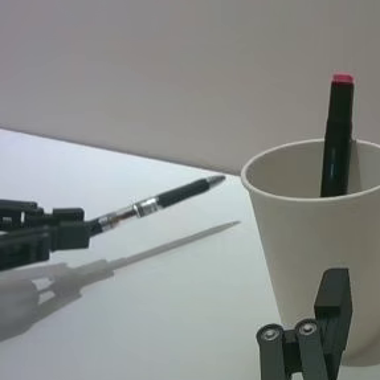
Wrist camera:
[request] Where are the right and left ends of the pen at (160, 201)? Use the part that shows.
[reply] (224, 177) and (89, 228)
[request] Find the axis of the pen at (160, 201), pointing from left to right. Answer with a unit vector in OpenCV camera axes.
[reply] (0.89, -0.36, 0.28)
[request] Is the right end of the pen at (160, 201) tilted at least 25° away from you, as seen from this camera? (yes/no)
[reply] no
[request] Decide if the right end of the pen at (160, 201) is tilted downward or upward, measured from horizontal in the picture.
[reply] upward
